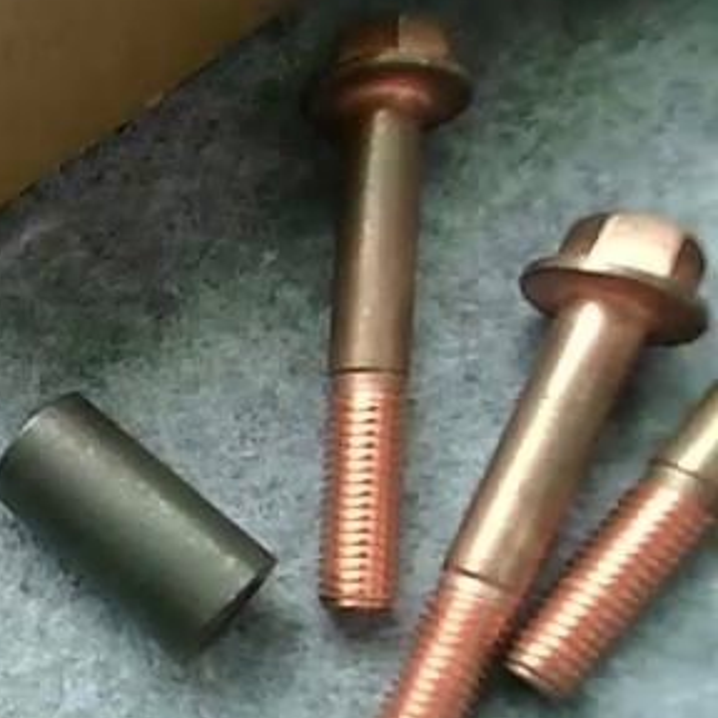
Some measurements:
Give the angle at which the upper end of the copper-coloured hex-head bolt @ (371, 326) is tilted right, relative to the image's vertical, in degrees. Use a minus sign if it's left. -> 3
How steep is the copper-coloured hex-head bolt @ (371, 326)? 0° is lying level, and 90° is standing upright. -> 3 degrees
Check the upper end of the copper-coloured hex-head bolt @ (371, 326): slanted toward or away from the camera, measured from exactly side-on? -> Away
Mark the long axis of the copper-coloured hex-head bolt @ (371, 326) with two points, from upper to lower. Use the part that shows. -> (389, 16) and (355, 610)
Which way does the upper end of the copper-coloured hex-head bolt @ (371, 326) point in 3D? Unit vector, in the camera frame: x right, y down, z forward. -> [0.03, -0.96, 0.26]
